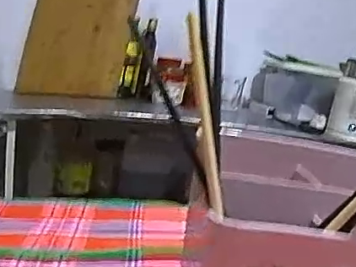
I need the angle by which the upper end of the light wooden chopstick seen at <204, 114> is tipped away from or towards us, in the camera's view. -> towards us by 3°
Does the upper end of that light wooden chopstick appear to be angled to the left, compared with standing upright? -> yep
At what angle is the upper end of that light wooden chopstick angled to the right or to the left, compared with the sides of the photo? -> to the left by 7°
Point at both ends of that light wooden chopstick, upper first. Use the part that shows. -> <193, 12> and <218, 217>
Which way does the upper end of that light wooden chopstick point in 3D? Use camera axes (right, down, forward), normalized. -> x=-0.16, y=-0.98, z=-0.08
